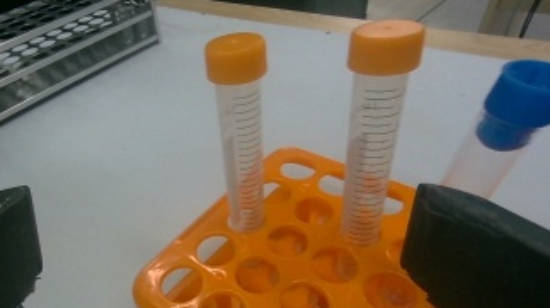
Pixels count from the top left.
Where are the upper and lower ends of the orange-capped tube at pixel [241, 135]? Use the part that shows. [235, 33] and [246, 230]
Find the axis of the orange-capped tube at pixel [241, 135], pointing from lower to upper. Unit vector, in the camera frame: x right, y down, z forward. x=0.00, y=-0.82, z=-0.58
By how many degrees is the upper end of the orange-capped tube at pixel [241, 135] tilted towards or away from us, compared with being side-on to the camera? Towards us by 35 degrees
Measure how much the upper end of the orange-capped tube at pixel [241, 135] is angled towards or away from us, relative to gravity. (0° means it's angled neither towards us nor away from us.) Away from us by 2 degrees
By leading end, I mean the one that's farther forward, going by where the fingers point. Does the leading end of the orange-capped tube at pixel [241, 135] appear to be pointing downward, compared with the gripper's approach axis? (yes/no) Yes
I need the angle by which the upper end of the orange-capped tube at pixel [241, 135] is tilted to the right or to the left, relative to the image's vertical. To the left by 3 degrees
